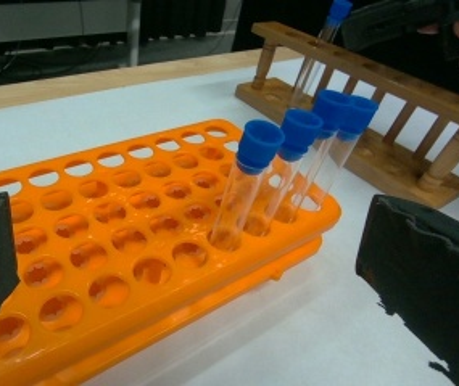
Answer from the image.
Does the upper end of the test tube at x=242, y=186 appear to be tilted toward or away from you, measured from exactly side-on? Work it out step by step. Ends: upper x=264, y=120; lower x=221, y=249
Axis, lower to upper (right, down, forward): [0.22, -0.73, -0.65]
Result: Toward me.
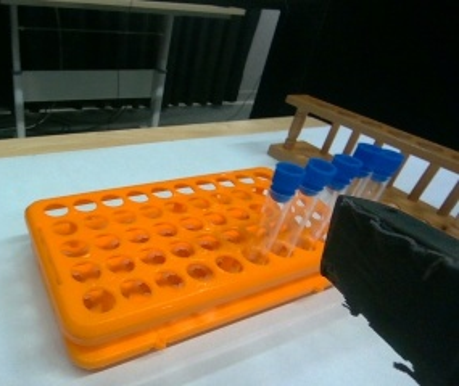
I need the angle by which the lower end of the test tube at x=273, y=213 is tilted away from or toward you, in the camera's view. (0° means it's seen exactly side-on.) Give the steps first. Ends: lower x=255, y=262; upper x=292, y=163
Axis, upper to lower (right, down, forward): [-0.22, 0.82, 0.53]
Result: Away from me by 34 degrees.
